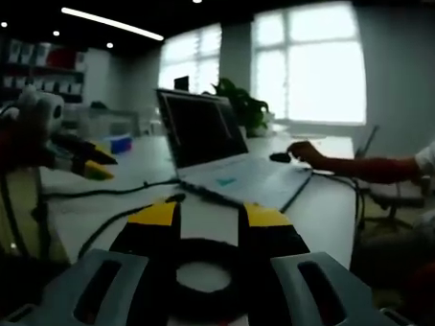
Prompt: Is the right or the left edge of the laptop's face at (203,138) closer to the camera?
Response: left

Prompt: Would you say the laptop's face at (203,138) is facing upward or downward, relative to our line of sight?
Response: up

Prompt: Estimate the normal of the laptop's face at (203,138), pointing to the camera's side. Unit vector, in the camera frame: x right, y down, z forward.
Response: x=0.73, y=-0.30, z=-0.61

